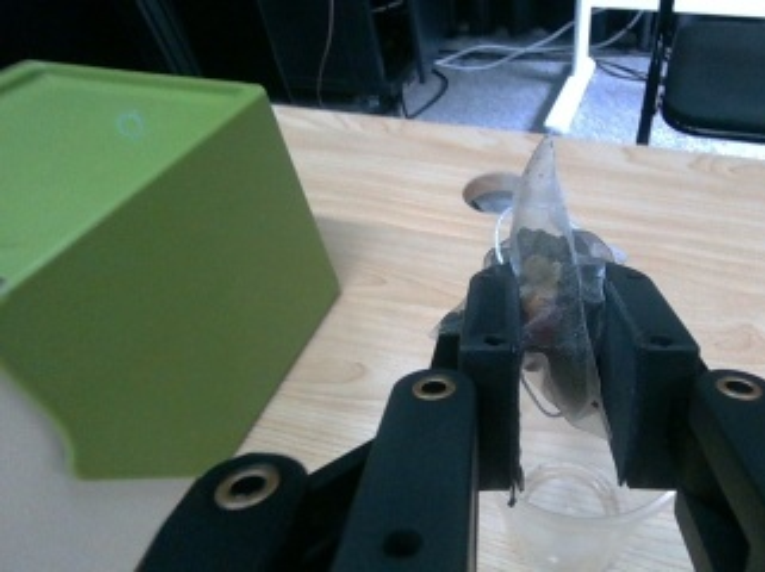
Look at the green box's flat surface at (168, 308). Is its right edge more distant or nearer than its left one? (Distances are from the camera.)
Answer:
More distant
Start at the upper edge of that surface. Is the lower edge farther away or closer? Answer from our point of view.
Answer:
Farther away
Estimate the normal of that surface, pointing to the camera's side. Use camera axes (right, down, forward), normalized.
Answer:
[0.89, 0.17, -0.42]
